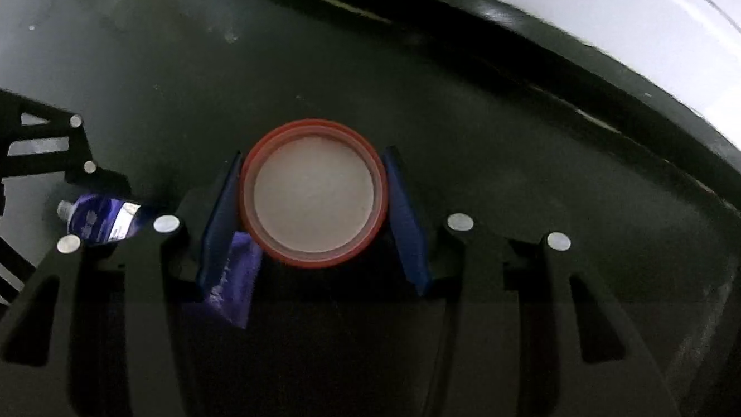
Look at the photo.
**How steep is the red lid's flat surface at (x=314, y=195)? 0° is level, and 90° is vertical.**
9°.

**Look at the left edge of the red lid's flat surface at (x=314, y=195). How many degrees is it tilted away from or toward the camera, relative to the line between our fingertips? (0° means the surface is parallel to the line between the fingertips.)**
3° away.

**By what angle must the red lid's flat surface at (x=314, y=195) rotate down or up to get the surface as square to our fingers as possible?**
Turn it 37° down.

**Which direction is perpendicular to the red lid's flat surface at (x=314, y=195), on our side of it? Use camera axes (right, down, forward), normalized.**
[0.11, 0.01, -0.99]

